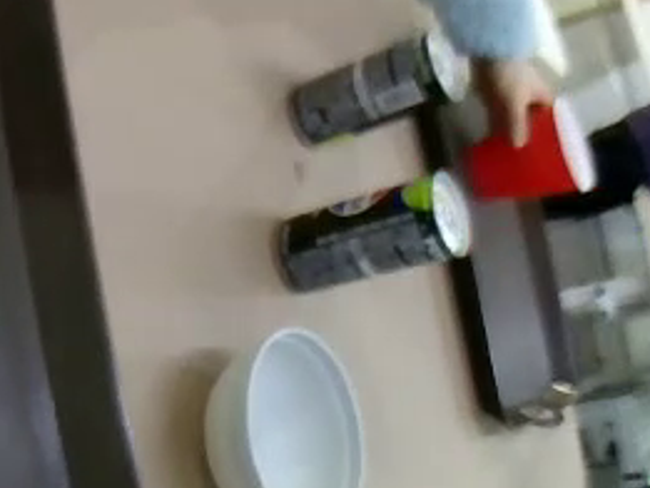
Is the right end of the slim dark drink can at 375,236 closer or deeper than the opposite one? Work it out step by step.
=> Ends: right 470,211; left 280,262
Axis, left to right (right, down, forward): (0.86, -0.24, -0.45)
Result: Closer.
